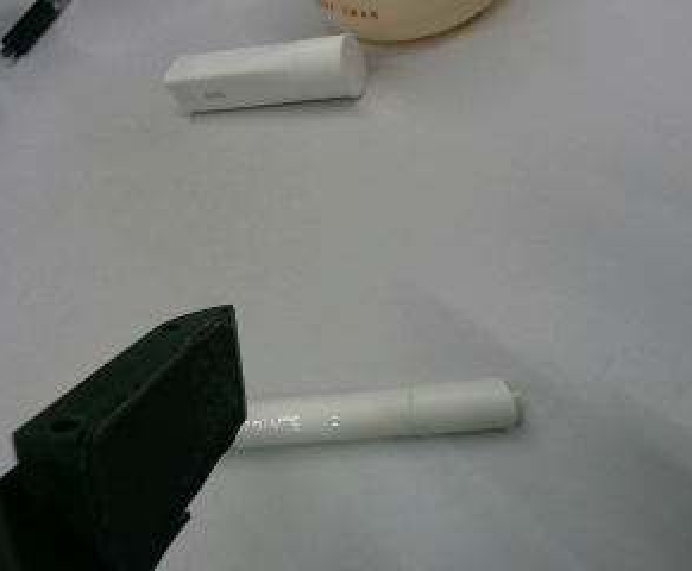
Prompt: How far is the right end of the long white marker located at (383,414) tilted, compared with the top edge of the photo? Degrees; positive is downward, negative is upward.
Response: -4

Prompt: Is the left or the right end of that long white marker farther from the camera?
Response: The left end

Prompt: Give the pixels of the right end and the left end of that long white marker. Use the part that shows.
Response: (520,404) and (236,425)

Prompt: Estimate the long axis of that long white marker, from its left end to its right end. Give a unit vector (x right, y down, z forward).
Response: x=0.94, y=-0.11, z=-0.33

